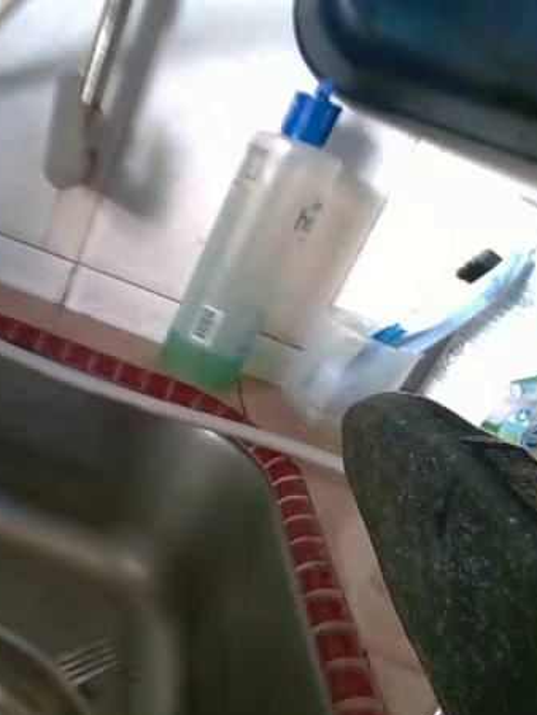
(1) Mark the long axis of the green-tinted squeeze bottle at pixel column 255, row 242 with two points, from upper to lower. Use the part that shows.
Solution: column 327, row 83 and column 191, row 382
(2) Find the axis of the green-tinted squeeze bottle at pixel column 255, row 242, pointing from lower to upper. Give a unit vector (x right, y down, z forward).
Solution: [0.42, -0.89, -0.18]
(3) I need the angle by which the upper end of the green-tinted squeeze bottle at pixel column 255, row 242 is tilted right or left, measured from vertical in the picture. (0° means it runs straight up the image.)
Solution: right by 24°
